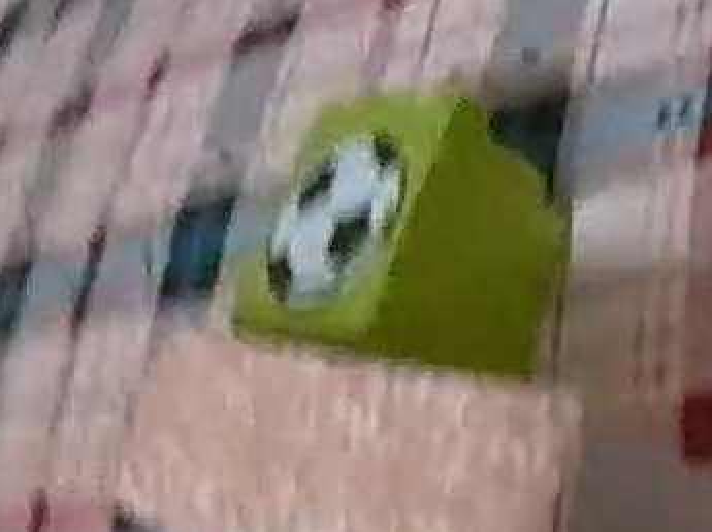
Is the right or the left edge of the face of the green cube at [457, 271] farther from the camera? The right edge
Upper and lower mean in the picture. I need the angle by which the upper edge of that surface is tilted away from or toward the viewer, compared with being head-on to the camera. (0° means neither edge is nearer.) Away from the viewer by 4°
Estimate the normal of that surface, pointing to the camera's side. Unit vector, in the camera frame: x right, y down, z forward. (0.61, -0.04, -0.79)
